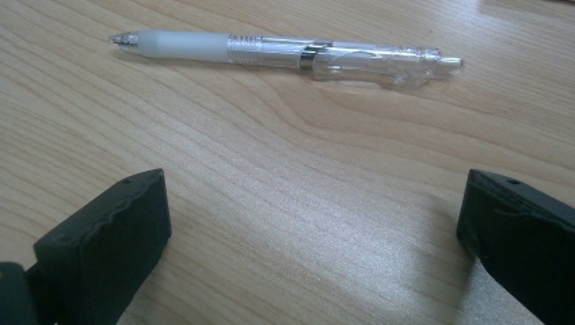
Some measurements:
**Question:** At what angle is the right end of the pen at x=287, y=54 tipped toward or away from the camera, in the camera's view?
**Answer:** Toward by 5°

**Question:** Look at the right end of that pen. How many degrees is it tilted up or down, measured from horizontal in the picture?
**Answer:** Down by 6°

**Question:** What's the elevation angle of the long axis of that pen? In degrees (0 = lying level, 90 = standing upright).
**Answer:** 1°

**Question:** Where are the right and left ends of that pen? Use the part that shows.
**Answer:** x=460, y=72 and x=109, y=37

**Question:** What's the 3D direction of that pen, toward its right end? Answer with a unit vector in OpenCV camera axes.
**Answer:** x=0.99, y=0.11, z=-0.04

